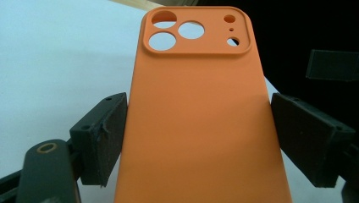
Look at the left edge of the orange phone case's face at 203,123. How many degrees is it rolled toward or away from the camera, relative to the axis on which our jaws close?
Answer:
2 degrees away from the camera
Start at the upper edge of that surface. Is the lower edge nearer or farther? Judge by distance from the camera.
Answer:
nearer
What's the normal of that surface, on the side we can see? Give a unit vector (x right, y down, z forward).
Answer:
x=-0.03, y=-0.44, z=-0.90
